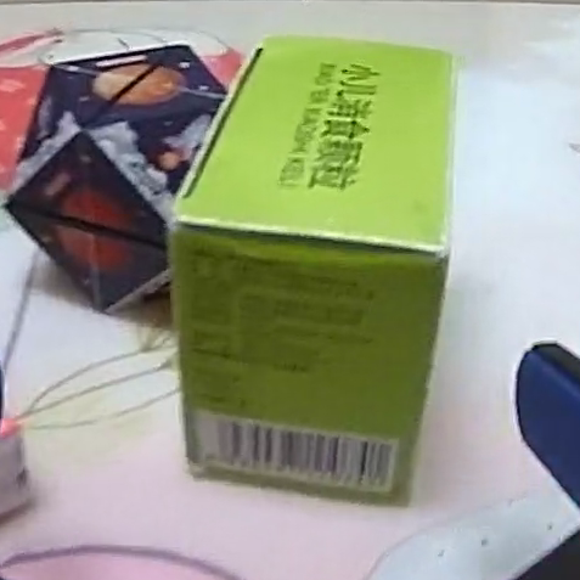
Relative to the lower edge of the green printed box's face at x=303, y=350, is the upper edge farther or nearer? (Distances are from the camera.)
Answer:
Nearer.
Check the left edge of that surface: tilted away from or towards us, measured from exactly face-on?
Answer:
Away.
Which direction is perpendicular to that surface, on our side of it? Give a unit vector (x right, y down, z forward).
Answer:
x=-0.17, y=0.60, z=-0.78
